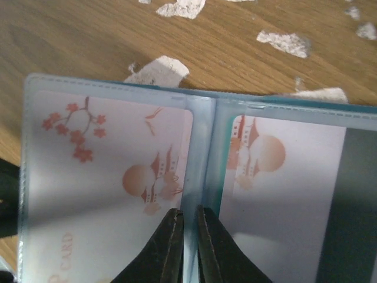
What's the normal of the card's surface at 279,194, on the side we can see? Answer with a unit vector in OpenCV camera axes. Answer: [-0.26, 0.09, -0.96]
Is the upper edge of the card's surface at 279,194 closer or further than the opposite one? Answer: closer
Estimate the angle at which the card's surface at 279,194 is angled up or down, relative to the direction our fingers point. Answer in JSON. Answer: {"direction": "up", "degrees": 21}
